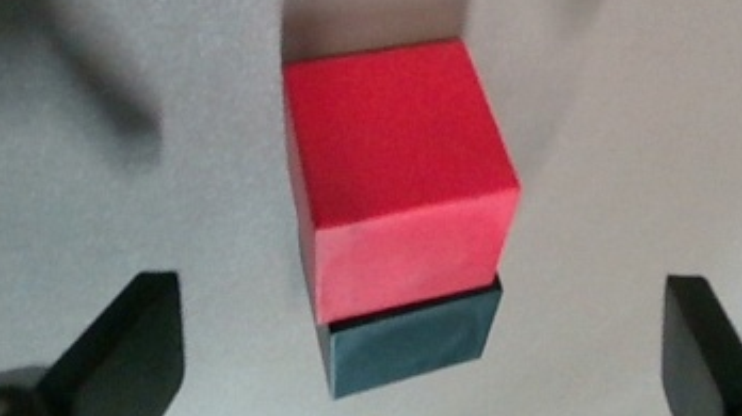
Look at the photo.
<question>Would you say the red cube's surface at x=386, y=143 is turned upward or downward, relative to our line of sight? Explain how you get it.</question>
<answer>Normal (right, down, forward): (-0.01, -0.47, -0.88)
Result: up</answer>
